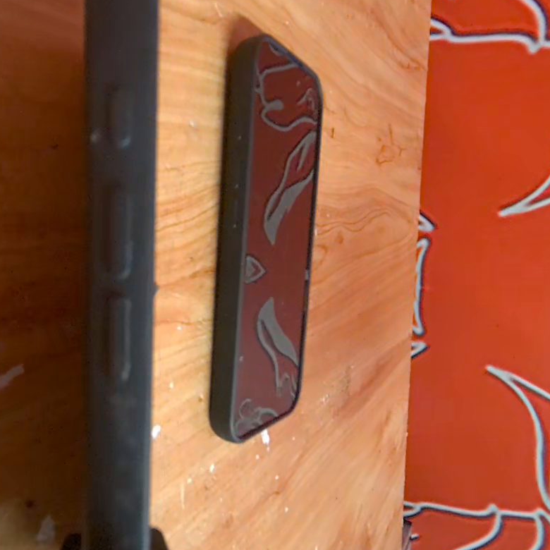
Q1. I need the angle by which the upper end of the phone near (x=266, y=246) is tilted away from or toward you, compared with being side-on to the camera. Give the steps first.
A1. Ends: upper (x=277, y=33); lower (x=256, y=445)
Axis, lower to upper (right, down, forward): x=0.05, y=-1.00, z=-0.08
Result: Toward me by 2 degrees

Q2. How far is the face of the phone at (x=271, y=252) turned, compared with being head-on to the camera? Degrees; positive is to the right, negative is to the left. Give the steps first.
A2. Normal (right, down, forward): x=0.91, y=0.08, z=-0.41
Result: 65

